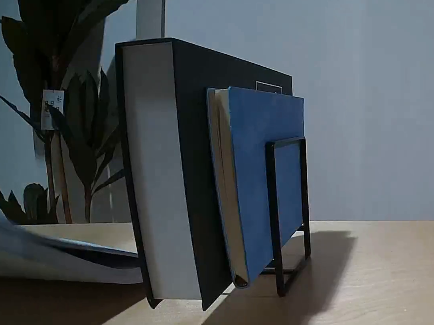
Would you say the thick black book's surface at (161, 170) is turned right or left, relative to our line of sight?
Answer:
Left
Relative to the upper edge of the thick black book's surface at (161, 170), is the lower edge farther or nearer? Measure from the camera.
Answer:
Farther
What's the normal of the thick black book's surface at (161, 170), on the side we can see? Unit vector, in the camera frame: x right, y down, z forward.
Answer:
x=-0.38, y=0.10, z=-0.92
